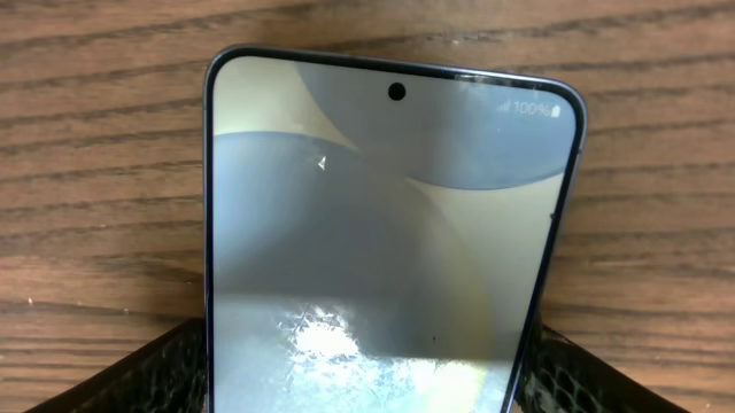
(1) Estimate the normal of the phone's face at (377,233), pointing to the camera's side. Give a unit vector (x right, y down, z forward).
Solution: (0.00, 0.24, -0.97)
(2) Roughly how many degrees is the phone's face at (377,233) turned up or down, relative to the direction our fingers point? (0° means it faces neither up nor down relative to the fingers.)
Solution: Up by 12°
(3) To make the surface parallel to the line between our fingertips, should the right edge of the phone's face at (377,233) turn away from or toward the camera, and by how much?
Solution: 0°
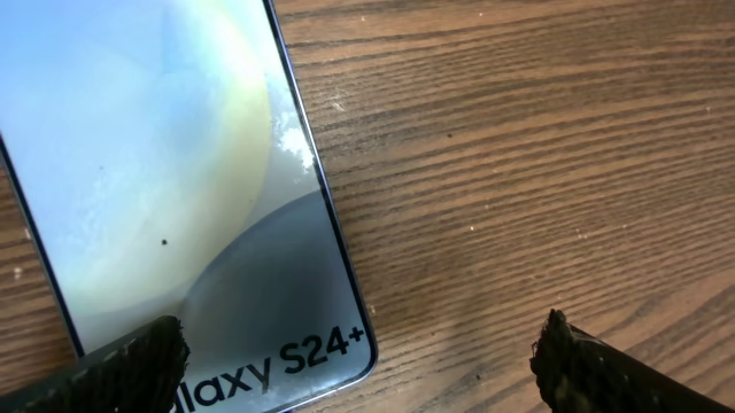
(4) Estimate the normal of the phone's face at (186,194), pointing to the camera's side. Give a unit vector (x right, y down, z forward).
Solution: (0.19, 0.02, -0.98)
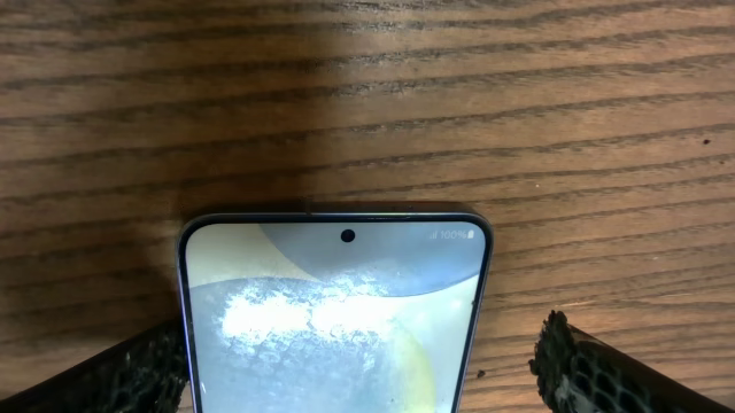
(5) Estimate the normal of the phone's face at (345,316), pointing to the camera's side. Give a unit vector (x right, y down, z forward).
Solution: (0.17, 0.33, -0.93)
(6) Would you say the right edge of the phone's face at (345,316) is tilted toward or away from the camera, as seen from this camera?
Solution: Away from the camera
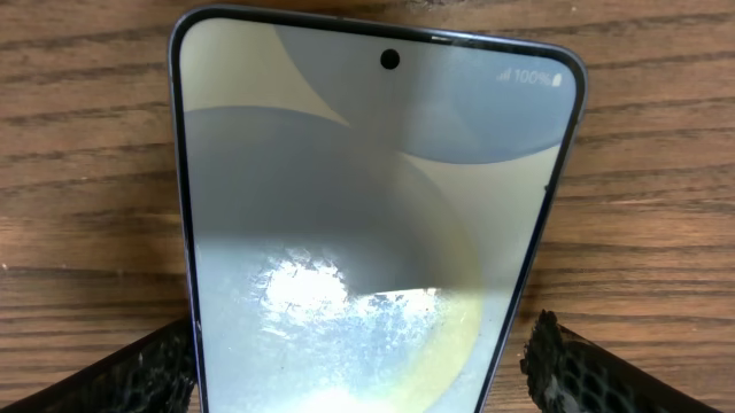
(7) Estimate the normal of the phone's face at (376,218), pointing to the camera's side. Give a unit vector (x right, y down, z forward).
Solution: (0.07, 0.37, -0.93)
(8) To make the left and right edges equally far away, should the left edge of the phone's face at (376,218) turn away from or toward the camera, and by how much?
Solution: Turn it away from the camera by 5°
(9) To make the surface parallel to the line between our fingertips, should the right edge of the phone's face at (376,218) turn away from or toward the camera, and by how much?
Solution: Turn it toward the camera by 4°
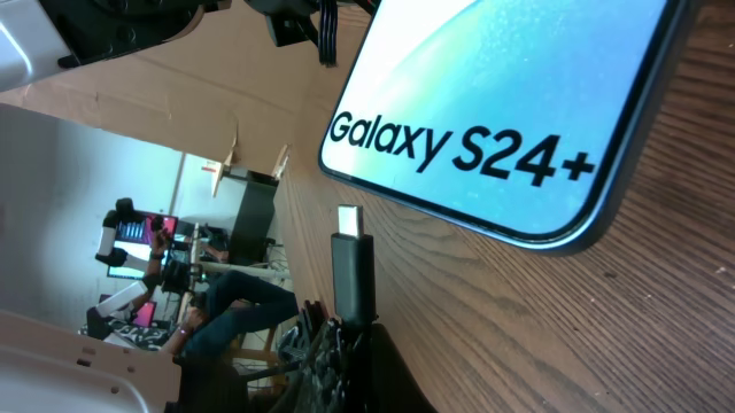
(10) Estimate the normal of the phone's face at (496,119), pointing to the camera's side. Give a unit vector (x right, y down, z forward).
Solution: (-0.71, -0.20, -0.67)
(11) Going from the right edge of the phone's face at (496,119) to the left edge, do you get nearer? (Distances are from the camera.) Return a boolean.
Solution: False
